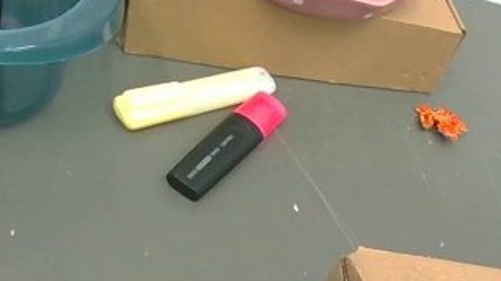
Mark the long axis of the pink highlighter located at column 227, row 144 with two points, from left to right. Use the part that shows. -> column 178, row 192 and column 275, row 96
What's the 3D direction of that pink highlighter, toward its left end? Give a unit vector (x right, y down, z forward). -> [-0.54, 0.54, -0.65]
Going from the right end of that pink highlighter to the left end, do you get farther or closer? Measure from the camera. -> Closer.
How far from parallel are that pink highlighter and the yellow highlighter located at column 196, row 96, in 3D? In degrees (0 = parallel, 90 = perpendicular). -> 22°.
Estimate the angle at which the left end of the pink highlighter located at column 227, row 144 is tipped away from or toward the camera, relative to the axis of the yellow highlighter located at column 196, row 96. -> Toward by 6°.
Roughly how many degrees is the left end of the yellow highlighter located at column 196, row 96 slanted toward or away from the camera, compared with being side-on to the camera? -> Toward by 32°.
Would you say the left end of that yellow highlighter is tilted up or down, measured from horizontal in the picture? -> Down.
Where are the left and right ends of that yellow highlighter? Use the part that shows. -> column 116, row 116 and column 274, row 78
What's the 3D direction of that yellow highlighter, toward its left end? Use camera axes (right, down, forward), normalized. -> [-0.78, 0.26, -0.56]
